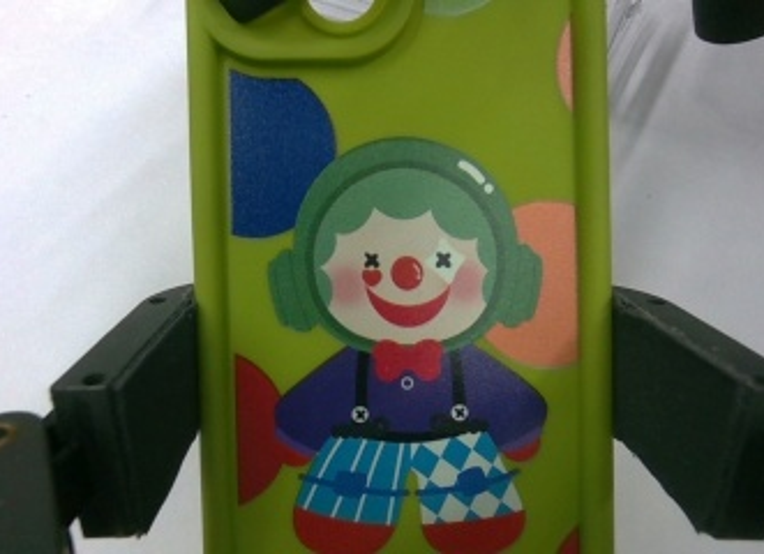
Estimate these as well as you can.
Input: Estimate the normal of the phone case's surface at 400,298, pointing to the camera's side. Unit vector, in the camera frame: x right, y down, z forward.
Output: [0.02, 0.00, -1.00]
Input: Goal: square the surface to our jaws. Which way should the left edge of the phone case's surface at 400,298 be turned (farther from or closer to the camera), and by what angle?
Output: Turn it 2 degrees closer to the camera
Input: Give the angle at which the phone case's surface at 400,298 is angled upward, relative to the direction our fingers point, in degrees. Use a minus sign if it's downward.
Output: 17
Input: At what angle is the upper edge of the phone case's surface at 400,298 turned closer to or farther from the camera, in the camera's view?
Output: 3 degrees closer to the camera
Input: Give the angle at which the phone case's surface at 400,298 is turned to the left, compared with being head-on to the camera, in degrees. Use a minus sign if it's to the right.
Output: -3
